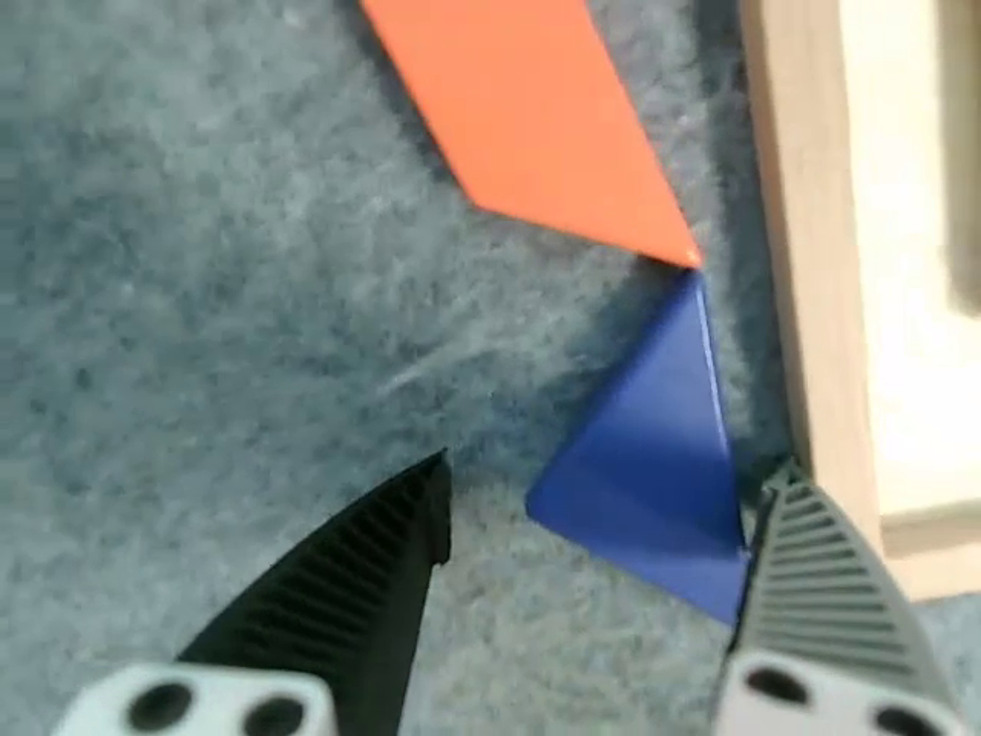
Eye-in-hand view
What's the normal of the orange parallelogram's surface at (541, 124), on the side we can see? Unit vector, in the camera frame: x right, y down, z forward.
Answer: [-0.05, 0.30, -0.95]
